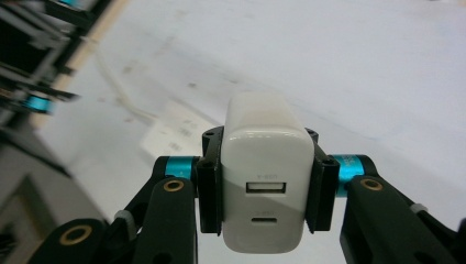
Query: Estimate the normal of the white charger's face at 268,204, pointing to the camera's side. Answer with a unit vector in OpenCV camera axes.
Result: (-0.01, 0.34, -0.94)
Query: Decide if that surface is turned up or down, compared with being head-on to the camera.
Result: down
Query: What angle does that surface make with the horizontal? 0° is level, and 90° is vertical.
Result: 43°
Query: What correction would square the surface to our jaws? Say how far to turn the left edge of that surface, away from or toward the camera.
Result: turn it 1° toward the camera
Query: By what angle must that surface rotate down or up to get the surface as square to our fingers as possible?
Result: turn it 2° up
